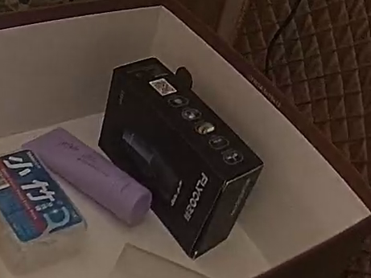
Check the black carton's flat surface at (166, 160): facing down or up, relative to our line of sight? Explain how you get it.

Normal (right, down, forward): [-0.71, 0.24, -0.66]
Result: down

